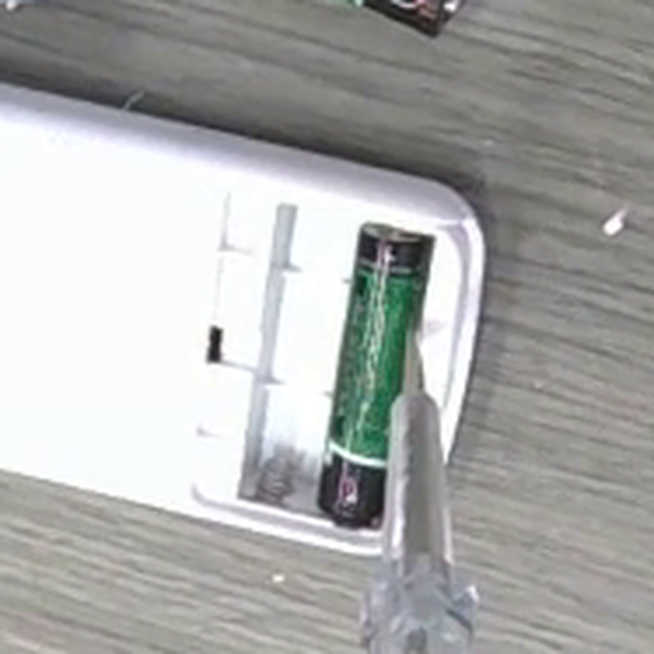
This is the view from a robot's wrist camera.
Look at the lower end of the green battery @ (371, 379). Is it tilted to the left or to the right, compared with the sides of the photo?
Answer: left
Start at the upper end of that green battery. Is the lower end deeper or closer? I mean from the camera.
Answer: deeper
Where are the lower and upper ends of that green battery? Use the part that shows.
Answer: (343, 526) and (400, 229)
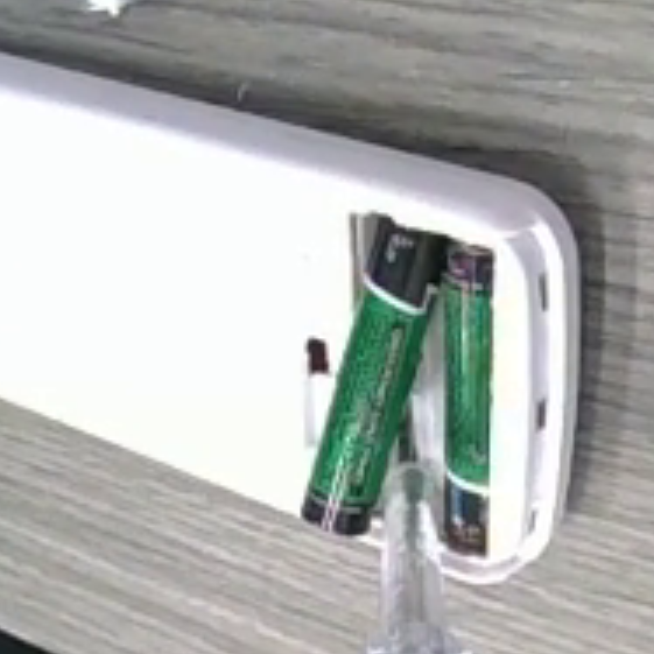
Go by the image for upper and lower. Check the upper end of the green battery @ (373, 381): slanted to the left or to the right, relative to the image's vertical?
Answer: right
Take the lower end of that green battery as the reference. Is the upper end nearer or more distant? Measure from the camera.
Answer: nearer
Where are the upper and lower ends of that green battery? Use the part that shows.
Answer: (414, 227) and (334, 532)
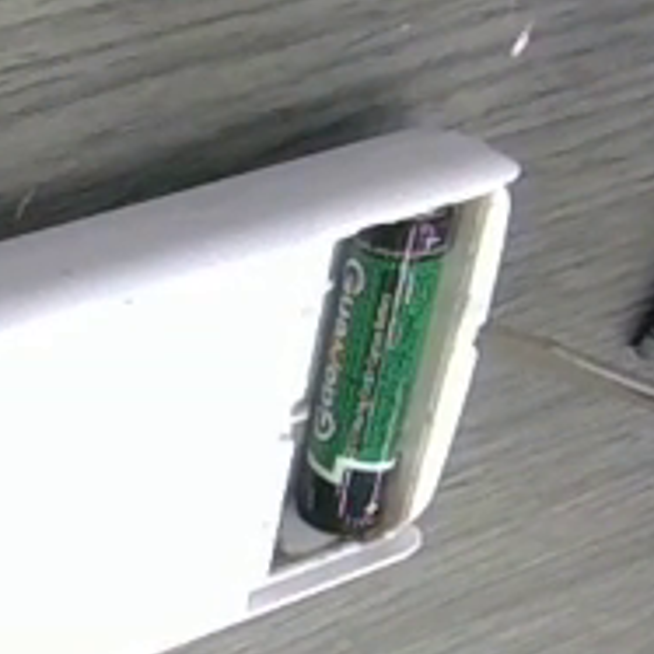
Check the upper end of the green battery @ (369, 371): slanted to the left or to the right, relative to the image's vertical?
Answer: right
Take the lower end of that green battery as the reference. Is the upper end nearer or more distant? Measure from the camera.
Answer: nearer
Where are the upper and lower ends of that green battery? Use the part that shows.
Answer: (403, 206) and (335, 532)
